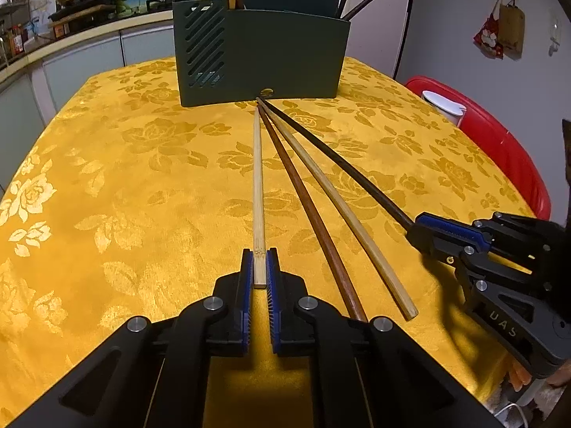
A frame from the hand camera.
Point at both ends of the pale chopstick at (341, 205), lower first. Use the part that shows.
(413, 318) and (257, 100)
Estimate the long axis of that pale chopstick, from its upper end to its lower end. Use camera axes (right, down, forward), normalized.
[0.39, 0.73, -0.57]
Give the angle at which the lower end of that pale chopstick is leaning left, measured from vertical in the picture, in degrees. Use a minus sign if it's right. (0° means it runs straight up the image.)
-36
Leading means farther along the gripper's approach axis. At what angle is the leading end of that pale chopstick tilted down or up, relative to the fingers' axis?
up by 31 degrees
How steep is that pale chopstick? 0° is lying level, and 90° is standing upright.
1 degree
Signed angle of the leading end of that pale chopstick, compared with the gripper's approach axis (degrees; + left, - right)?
21
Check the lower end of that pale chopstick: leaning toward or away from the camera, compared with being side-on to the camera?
toward
